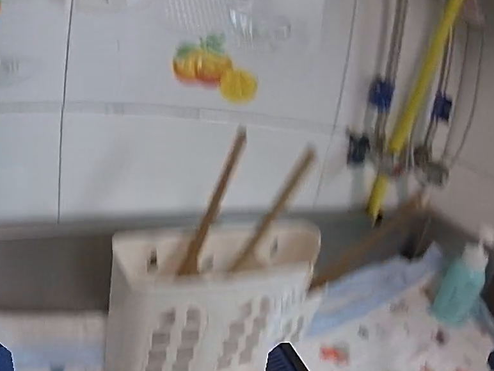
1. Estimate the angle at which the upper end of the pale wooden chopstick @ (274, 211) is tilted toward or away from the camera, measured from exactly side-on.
toward by 13°
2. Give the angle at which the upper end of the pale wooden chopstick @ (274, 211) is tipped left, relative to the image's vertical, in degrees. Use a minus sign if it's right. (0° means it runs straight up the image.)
-34
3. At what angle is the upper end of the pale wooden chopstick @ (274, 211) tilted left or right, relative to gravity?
right by 19°
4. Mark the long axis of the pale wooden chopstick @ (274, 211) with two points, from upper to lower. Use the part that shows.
(315, 148) and (231, 273)
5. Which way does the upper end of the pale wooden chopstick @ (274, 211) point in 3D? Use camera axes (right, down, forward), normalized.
(0.53, -0.82, -0.21)
